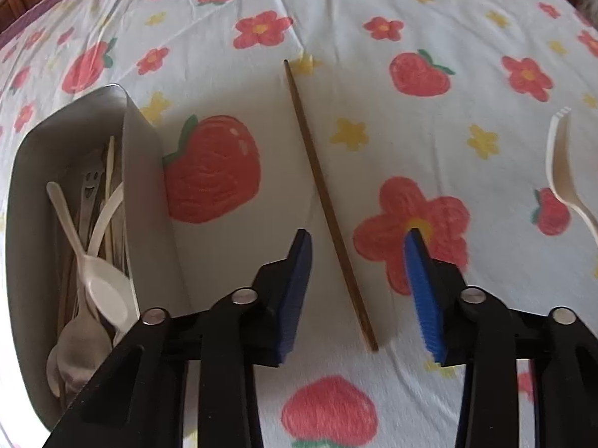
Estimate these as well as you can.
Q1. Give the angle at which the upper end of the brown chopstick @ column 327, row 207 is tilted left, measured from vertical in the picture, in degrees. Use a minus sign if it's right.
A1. 17

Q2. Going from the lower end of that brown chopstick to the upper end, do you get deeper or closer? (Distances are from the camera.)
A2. deeper

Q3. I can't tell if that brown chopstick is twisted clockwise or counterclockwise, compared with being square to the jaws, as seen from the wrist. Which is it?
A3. counterclockwise

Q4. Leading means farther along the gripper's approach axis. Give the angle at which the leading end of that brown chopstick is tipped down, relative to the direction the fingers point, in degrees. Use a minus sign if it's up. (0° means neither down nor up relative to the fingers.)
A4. -47

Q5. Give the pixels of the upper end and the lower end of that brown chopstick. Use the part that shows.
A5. column 286, row 60 and column 375, row 351

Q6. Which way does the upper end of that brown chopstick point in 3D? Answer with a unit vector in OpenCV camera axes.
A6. (-0.24, -0.92, 0.31)

